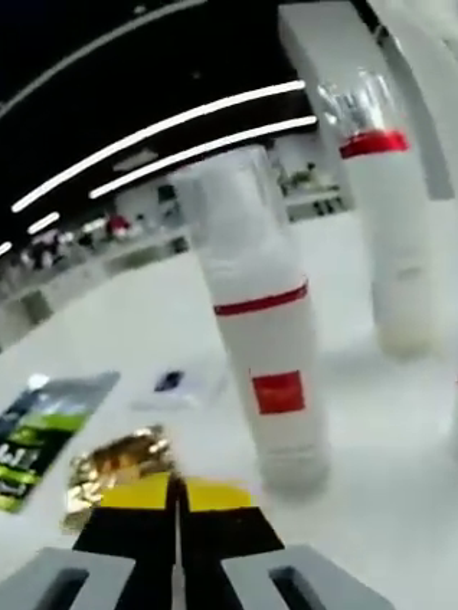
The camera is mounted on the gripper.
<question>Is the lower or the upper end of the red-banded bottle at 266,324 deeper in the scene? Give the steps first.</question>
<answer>Ends: upper 209,159; lower 303,494
Axis, lower to upper (right, down, forward): x=-0.30, y=-0.93, z=-0.23
Result: lower</answer>
